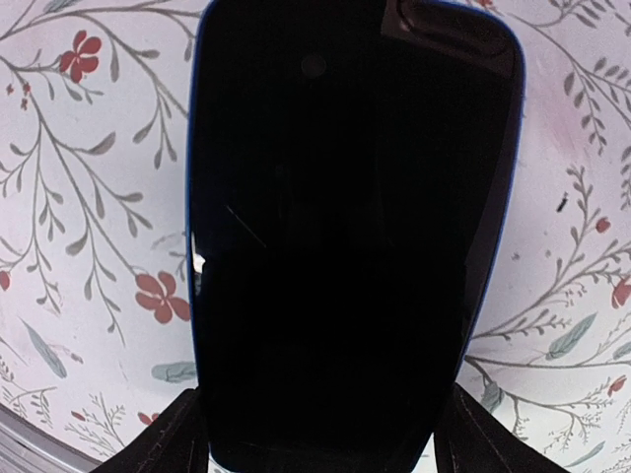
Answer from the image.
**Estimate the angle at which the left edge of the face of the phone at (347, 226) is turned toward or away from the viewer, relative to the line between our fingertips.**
Away from the viewer by 2 deg

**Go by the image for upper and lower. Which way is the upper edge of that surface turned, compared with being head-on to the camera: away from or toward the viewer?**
Toward the viewer

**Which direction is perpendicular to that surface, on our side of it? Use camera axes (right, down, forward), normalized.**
[-0.03, 0.25, -0.97]

